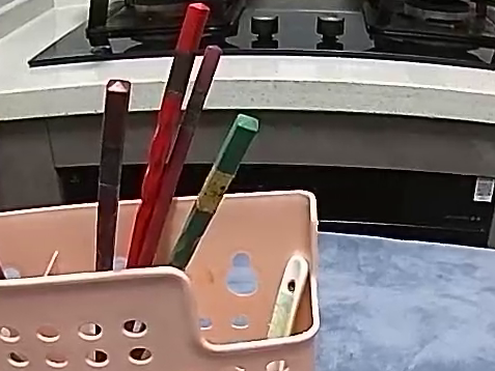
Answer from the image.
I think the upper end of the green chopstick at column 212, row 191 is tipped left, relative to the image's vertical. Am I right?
No

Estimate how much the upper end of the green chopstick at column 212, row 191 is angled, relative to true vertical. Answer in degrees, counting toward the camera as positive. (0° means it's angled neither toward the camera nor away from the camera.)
15

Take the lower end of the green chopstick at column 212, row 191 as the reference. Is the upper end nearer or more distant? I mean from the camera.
Nearer

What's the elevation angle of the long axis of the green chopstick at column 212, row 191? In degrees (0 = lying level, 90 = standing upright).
61°

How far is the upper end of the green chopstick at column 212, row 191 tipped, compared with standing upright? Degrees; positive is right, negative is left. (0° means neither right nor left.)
26

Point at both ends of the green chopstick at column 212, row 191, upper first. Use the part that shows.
column 251, row 116 and column 175, row 267

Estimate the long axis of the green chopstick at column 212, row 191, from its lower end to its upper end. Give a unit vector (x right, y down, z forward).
[0.39, -0.72, -0.58]

